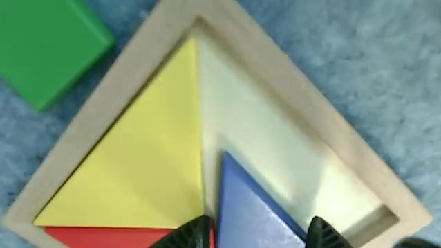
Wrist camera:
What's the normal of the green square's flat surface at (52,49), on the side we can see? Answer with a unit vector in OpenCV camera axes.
[-0.01, 0.31, -0.95]
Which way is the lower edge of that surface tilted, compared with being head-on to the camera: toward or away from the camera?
Away
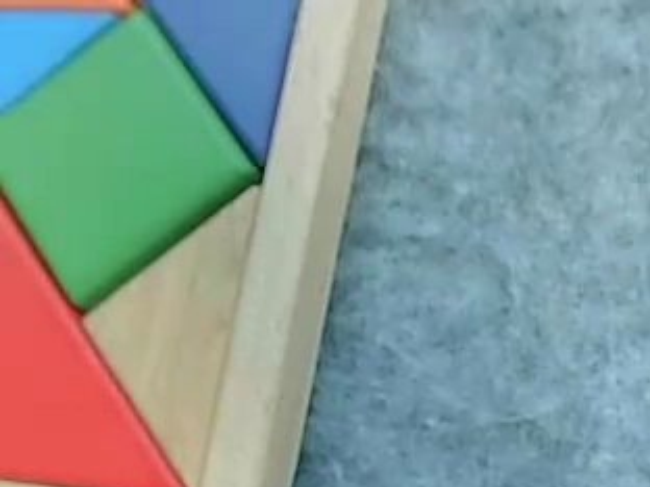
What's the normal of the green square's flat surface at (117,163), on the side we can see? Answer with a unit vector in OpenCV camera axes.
[-0.43, -0.37, -0.82]
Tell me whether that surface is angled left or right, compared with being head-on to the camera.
Left
